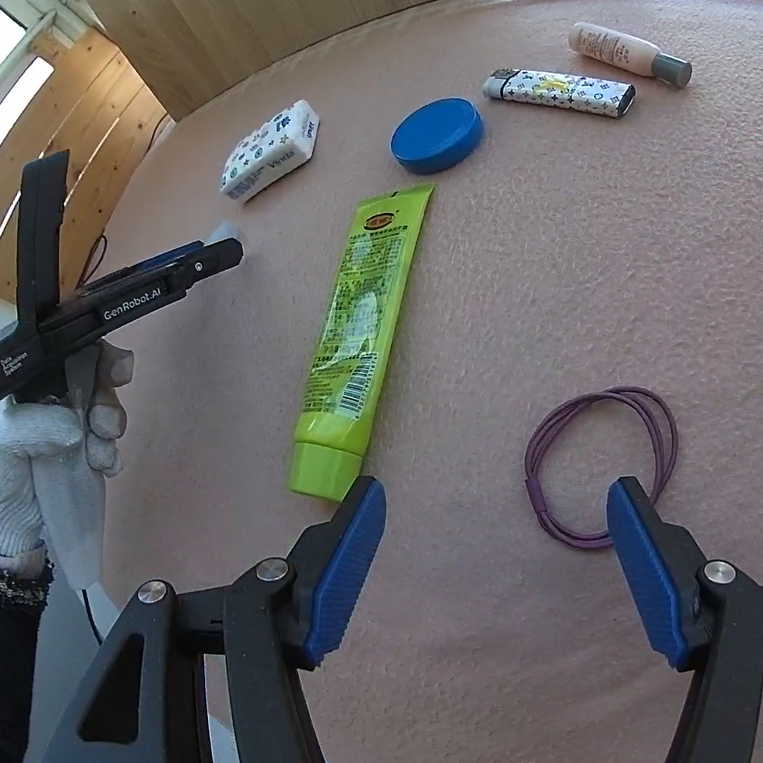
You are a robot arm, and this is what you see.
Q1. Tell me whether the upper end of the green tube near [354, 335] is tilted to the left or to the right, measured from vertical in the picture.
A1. To the right.

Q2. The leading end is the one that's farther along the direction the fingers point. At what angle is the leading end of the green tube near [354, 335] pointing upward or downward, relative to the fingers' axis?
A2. Upward by 52°.

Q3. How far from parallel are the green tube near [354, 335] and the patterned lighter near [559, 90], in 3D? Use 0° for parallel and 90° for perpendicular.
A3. 61°.

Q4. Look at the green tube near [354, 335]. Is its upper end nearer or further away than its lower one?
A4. Further away.

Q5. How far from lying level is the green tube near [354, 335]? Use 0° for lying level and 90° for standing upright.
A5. 7°.

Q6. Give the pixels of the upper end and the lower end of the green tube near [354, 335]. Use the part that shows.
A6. [402, 175] and [320, 497]

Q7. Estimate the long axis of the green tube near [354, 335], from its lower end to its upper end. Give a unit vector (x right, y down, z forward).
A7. x=0.19, y=-0.92, z=0.34

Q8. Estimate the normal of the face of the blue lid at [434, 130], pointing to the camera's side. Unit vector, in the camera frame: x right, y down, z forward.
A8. x=-0.54, y=-0.25, z=-0.80

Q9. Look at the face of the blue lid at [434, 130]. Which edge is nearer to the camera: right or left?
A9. The right edge.

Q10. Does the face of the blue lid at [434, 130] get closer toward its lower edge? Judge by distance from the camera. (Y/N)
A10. Y

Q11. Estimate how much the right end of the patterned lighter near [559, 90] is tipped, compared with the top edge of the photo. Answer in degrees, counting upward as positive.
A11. -9

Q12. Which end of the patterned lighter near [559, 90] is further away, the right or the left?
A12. The left end.

